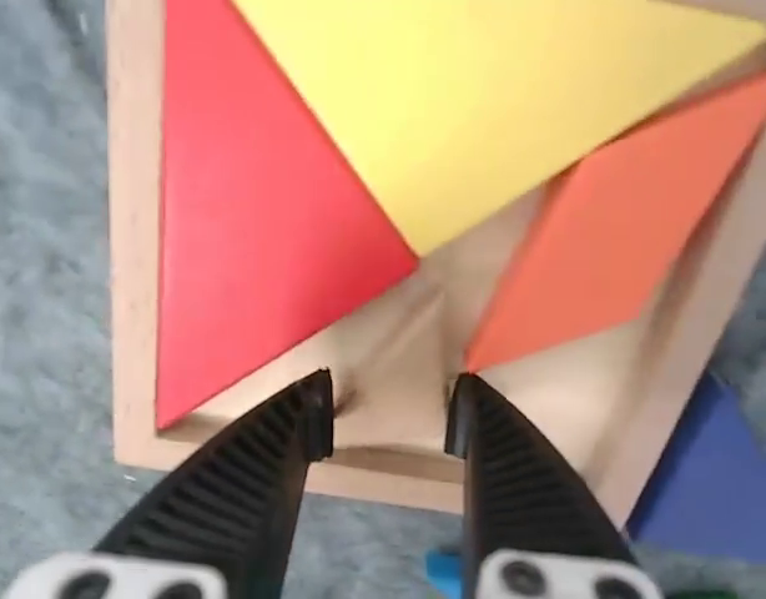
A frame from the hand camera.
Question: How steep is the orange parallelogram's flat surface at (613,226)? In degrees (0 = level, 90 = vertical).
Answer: 4 degrees

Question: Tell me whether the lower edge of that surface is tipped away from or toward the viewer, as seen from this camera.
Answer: Away

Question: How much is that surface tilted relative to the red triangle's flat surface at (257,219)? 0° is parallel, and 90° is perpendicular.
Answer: 3 degrees

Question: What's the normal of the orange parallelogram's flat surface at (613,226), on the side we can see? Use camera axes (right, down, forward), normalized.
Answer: x=0.00, y=0.47, z=-0.88

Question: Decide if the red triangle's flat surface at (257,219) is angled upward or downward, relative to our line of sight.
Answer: Down

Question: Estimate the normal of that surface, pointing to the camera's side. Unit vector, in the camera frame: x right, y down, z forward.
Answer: x=-0.02, y=0.44, z=-0.90

